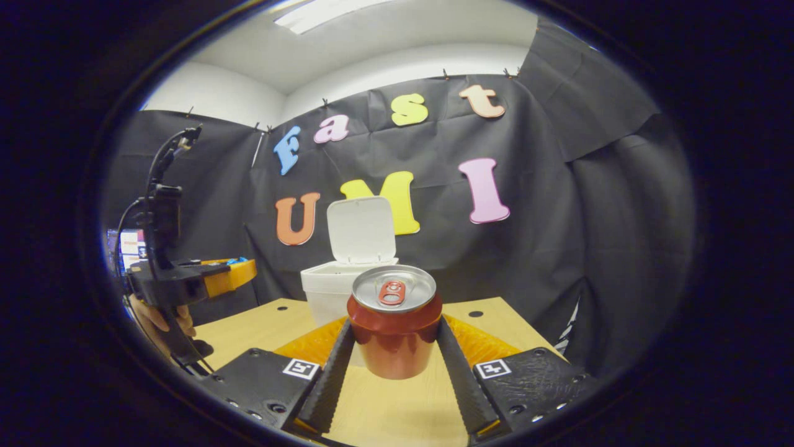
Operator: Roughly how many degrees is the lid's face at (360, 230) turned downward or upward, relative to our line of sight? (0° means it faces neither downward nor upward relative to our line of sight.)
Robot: 5 degrees down
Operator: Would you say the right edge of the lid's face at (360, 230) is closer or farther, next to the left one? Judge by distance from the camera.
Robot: closer
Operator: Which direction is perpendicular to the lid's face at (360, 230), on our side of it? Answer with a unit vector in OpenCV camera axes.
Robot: x=-0.14, y=0.04, z=-0.99
